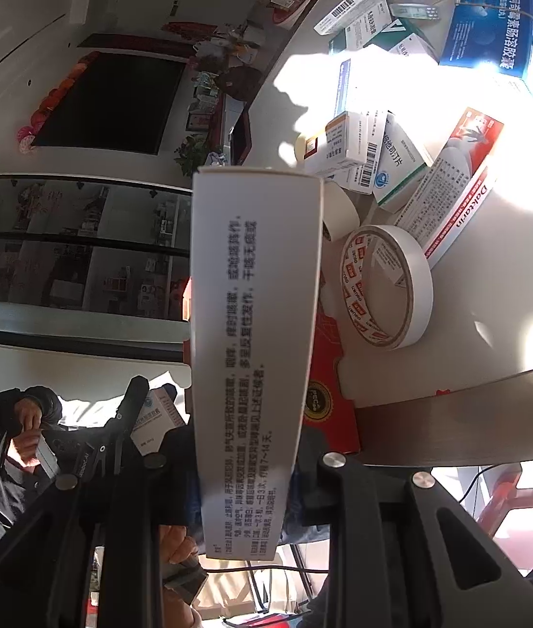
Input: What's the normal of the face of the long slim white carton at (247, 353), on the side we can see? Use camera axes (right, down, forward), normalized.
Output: (0.05, 0.27, -0.96)
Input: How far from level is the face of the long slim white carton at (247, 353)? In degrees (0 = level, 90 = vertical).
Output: 70°
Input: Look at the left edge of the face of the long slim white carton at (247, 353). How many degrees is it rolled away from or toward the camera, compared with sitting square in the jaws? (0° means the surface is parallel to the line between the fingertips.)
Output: away by 2°
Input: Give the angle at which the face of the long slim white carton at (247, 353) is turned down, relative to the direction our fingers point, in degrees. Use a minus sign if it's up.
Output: 3
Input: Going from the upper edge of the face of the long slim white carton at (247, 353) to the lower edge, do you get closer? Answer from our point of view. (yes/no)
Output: no
